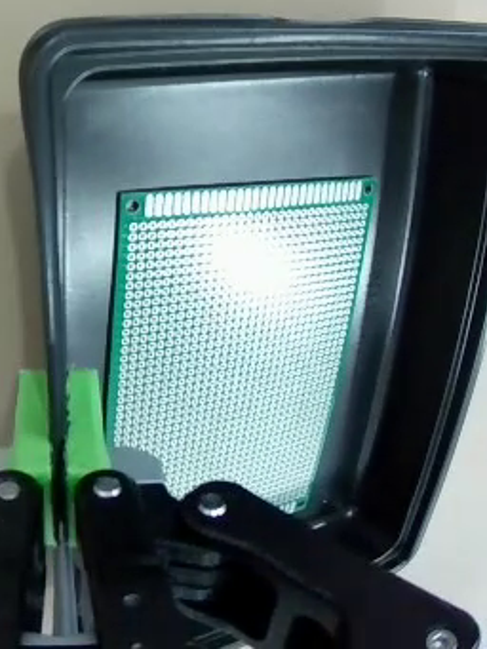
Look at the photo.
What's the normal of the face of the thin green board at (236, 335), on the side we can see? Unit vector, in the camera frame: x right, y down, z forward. (0.48, 0.44, -0.76)
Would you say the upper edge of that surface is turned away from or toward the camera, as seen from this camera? Toward.
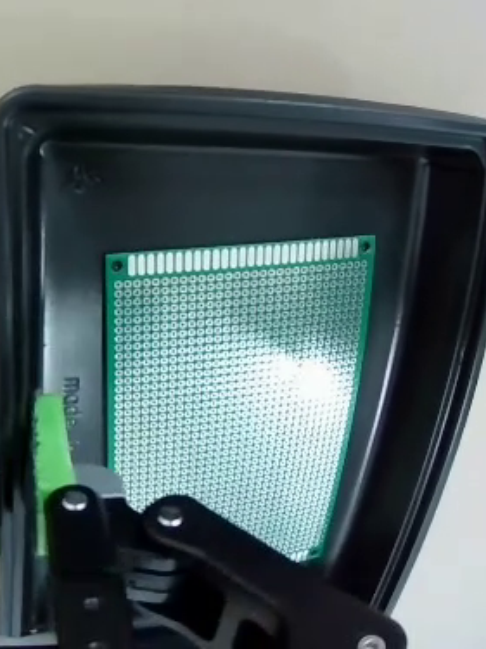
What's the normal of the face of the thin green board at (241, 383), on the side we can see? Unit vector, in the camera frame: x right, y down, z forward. (0.37, 0.37, -0.85)
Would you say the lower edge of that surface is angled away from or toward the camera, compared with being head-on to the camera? Away.
